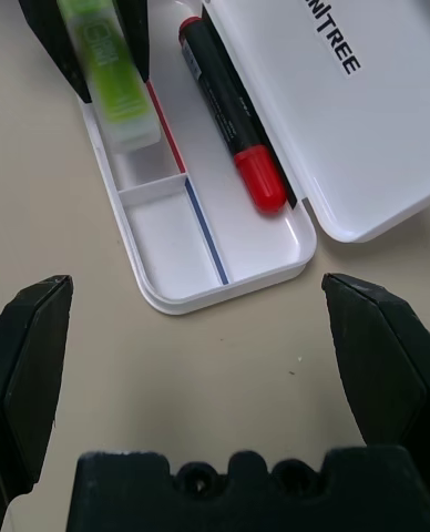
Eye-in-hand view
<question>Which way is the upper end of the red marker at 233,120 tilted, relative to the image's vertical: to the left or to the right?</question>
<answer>Left.</answer>
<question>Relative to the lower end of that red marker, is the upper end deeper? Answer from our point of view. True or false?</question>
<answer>True.</answer>
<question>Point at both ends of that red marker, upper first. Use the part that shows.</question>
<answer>185,20 and 276,212</answer>
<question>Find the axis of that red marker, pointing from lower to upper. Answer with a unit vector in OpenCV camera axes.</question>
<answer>[-0.36, -0.90, 0.26]</answer>
